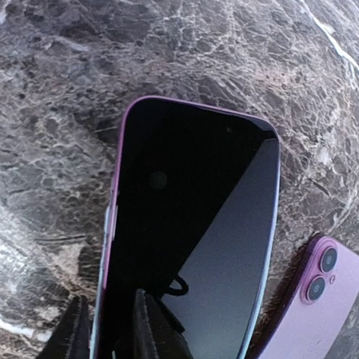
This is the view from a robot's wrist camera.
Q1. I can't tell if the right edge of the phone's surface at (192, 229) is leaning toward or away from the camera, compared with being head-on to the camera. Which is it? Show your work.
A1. Normal (right, down, forward): [0.32, 0.02, -0.95]
Result: away

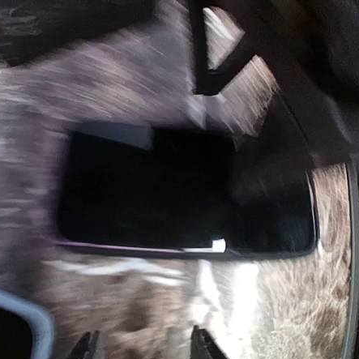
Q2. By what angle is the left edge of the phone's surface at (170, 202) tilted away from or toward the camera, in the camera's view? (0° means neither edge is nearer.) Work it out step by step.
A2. Normal (right, down, forward): [0.10, -0.41, -0.91]
Result: toward by 5°

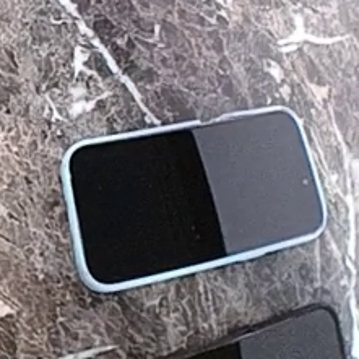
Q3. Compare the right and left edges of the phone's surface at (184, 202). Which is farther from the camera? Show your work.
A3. Normal (right, down, forward): [0.38, -0.30, -0.87]
Result: right

